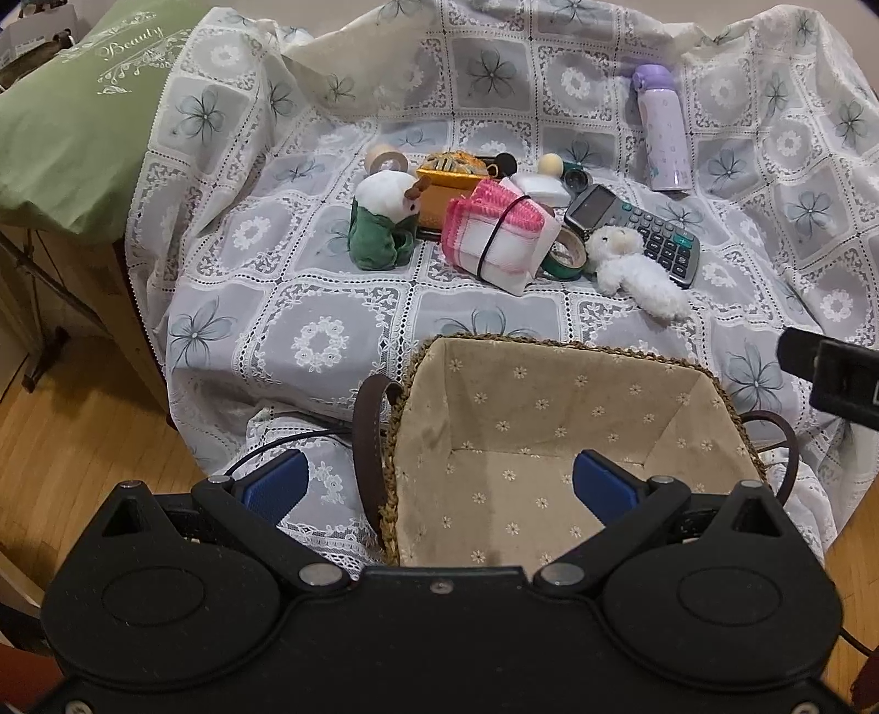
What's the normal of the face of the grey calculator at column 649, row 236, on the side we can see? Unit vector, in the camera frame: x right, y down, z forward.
(0.05, -0.62, -0.78)
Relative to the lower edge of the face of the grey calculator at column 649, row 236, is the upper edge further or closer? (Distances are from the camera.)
further
